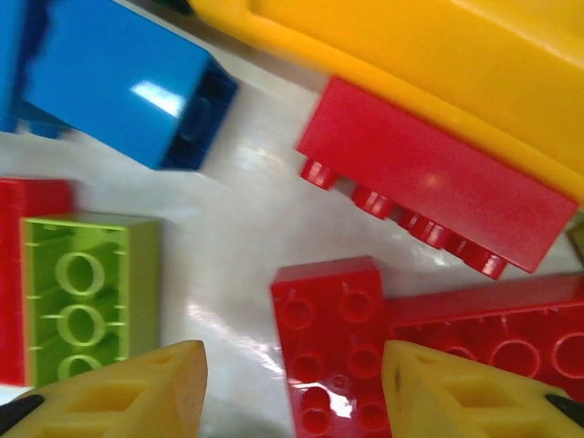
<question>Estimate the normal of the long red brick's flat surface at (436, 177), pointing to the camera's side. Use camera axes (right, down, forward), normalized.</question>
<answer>x=-0.11, y=0.14, z=-0.98</answer>
